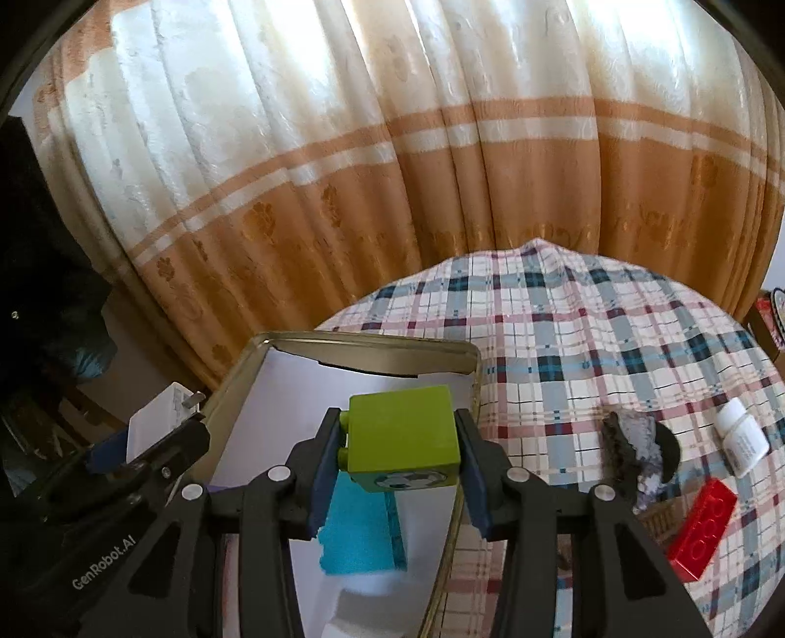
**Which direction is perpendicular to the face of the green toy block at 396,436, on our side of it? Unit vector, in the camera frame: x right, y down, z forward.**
(-0.15, -0.68, -0.71)

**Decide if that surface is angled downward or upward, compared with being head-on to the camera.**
upward

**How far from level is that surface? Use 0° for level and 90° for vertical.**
7 degrees

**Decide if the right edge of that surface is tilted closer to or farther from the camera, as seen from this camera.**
closer to the camera

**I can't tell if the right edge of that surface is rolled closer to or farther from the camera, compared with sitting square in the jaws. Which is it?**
closer to the camera

